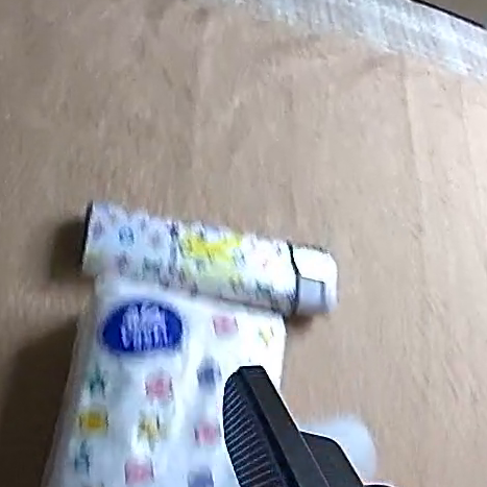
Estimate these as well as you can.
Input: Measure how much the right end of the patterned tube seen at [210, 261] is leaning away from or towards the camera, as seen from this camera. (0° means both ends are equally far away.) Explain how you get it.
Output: Ends: right [337, 293]; left [83, 229]
Axis, left to right (right, down, forward): x=0.93, y=0.24, z=0.27
Result: away from the camera by 14°
